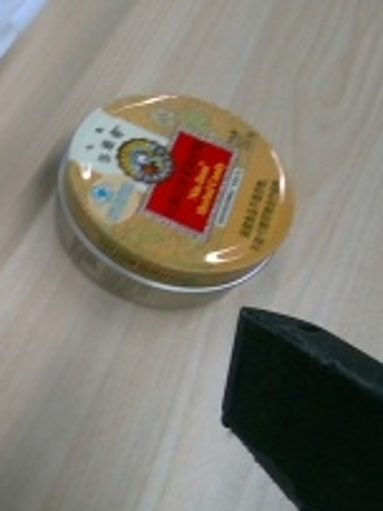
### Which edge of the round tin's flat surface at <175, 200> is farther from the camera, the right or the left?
The right edge.

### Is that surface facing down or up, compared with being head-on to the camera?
Up.

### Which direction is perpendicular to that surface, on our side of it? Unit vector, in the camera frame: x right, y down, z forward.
[0.38, -0.51, -0.77]

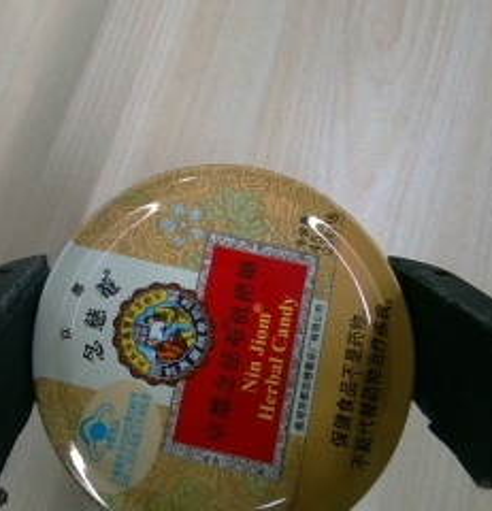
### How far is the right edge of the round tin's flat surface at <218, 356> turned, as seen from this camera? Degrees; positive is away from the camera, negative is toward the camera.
4

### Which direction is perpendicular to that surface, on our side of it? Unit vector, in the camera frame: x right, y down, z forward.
[0.13, -0.10, -0.99]

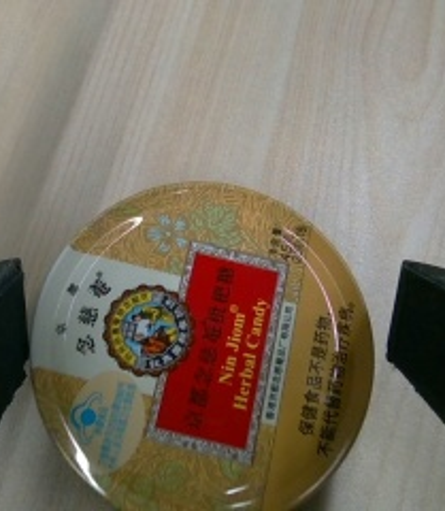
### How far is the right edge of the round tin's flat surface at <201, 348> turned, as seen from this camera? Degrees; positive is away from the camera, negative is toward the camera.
5

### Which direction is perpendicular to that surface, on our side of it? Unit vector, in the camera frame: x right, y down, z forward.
[0.14, -0.22, -0.97]

